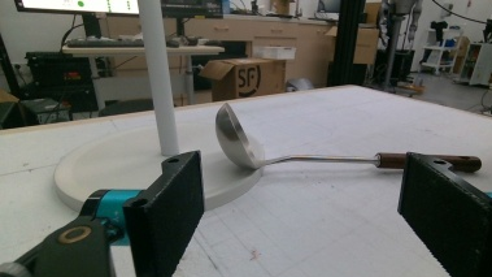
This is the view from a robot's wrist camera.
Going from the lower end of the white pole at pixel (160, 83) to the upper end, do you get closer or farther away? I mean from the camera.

closer

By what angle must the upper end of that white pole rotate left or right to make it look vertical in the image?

turn it right by 8°

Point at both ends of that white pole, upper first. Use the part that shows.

(149, 0) and (170, 156)

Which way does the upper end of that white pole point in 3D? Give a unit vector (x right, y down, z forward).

(-0.01, -0.93, -0.37)

